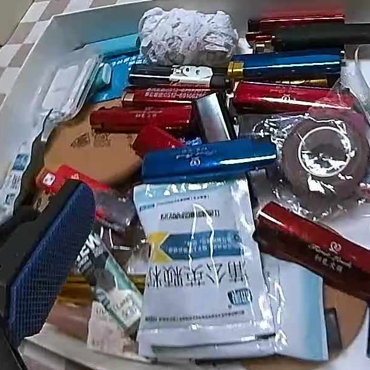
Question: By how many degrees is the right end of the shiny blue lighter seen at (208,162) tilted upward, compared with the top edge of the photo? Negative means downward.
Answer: 8

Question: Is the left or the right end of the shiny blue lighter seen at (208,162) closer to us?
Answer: right

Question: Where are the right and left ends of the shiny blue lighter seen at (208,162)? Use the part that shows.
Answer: (276,151) and (140,171)

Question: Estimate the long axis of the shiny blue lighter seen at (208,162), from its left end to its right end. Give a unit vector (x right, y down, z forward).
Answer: [0.95, -0.13, -0.29]

